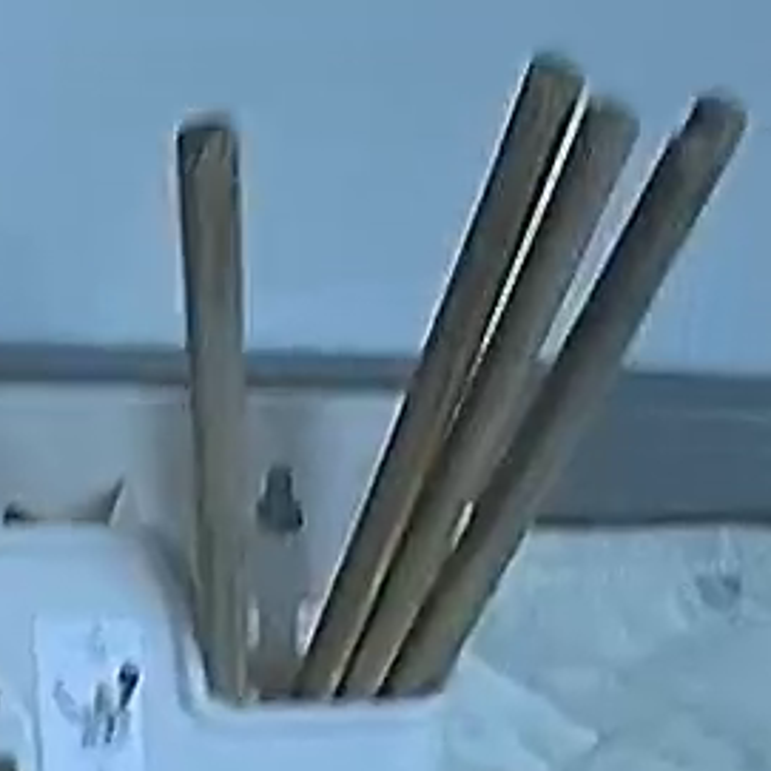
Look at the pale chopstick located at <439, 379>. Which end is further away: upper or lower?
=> Lower.
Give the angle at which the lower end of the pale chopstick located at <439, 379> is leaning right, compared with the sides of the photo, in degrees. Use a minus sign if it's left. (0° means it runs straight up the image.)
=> -22
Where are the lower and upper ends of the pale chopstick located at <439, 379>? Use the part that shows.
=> <308, 697> and <562, 59>
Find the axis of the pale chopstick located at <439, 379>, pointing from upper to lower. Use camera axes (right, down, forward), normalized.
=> [-0.27, 0.70, 0.66]
